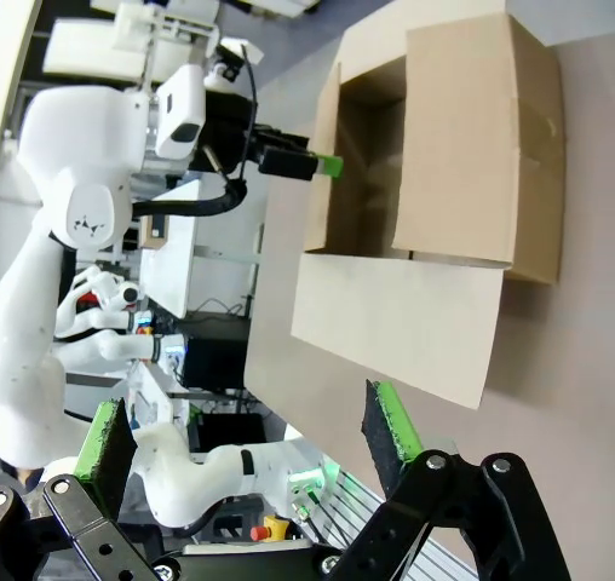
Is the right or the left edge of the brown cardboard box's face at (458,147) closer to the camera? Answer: the right edge
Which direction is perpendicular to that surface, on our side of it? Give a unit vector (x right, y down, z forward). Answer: [-0.68, -0.04, -0.73]
